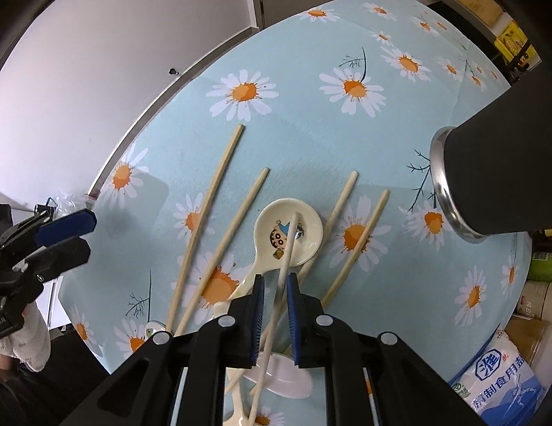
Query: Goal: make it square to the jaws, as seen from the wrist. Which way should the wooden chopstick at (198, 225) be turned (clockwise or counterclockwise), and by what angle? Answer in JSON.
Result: {"turn": "counterclockwise", "degrees": 21}
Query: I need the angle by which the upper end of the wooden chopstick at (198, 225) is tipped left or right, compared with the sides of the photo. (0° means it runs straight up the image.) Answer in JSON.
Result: {"direction": "right", "degrees": 20}
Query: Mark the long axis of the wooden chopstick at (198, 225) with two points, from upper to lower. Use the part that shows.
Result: (242, 124) and (168, 331)
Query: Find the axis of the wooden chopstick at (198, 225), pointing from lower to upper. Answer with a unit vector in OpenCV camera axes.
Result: [0.34, -0.93, 0.12]
